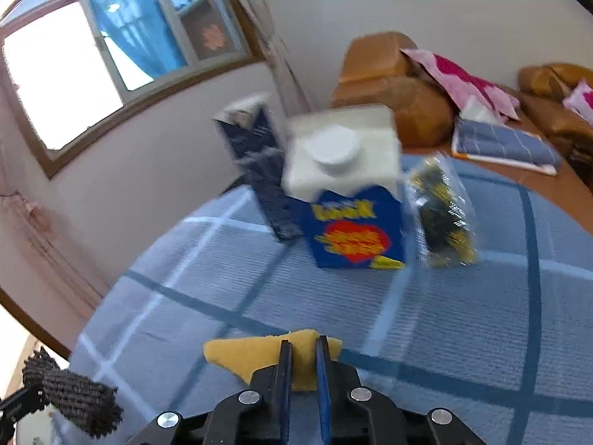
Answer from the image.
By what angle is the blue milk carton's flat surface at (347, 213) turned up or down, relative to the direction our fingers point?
37° down
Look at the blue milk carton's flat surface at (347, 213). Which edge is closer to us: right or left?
right
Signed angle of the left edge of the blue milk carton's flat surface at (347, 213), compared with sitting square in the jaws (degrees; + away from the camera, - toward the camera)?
15
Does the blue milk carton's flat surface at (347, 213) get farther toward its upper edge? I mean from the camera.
no
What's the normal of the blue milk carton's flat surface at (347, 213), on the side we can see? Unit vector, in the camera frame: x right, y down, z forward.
[-0.27, 0.61, -0.74]
